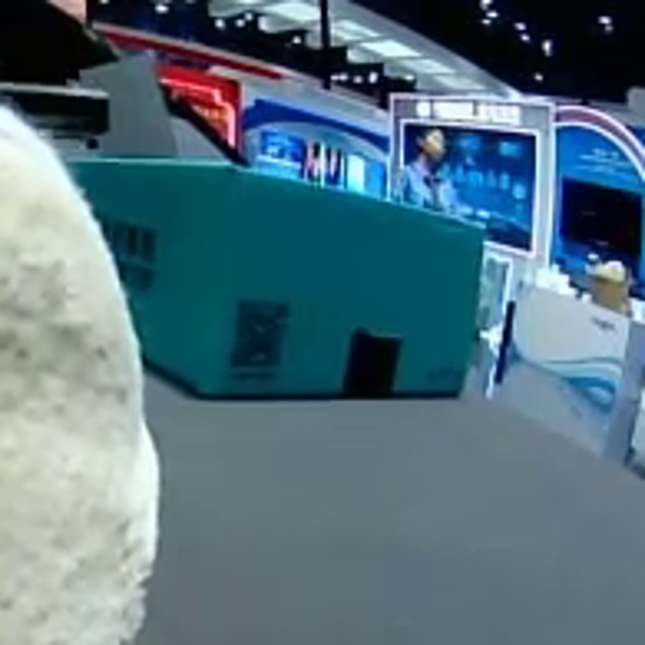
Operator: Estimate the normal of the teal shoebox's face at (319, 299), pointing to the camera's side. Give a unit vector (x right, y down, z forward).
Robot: x=0.68, y=0.22, z=-0.70
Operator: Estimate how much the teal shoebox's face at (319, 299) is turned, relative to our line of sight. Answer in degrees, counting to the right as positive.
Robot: 44
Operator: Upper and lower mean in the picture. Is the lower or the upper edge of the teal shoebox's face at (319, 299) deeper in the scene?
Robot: lower
